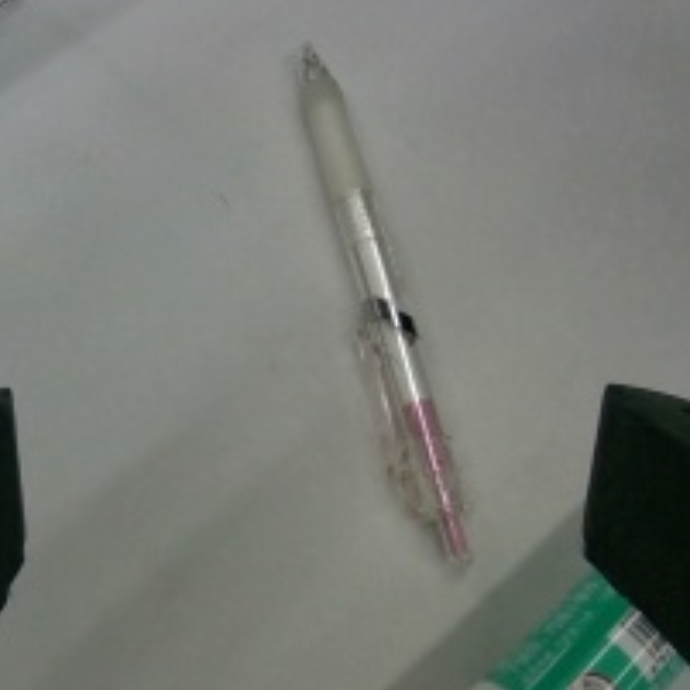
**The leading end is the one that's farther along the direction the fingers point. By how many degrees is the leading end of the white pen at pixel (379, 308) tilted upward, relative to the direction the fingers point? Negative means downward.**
53

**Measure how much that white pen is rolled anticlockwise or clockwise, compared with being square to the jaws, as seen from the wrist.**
15° anticlockwise

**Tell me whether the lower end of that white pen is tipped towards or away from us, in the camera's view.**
towards us

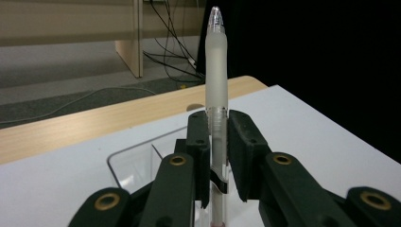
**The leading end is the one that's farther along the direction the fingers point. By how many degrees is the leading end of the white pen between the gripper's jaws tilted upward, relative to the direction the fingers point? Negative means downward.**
67

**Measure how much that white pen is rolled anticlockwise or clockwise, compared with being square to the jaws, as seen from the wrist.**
1° anticlockwise

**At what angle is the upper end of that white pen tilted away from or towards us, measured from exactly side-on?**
5° away from us

